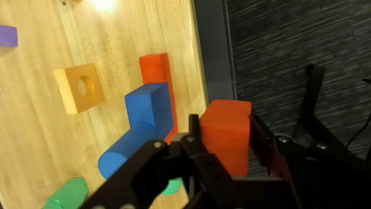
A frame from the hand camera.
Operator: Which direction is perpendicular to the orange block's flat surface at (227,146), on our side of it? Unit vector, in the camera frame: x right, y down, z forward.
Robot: [-0.23, 0.36, -0.90]
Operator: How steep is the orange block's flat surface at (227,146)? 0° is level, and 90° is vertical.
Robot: 5 degrees.
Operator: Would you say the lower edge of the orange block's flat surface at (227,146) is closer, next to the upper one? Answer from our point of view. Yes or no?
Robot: No.
